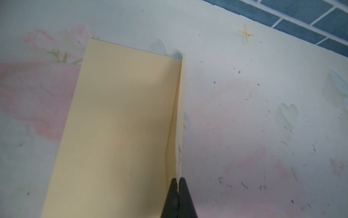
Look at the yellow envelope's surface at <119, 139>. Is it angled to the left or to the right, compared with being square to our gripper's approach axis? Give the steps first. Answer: Normal (right, down, forward): x=0.22, y=-0.29, z=-0.93
Fingers: x=0.01, y=-0.42, z=0.91
Result: To the right
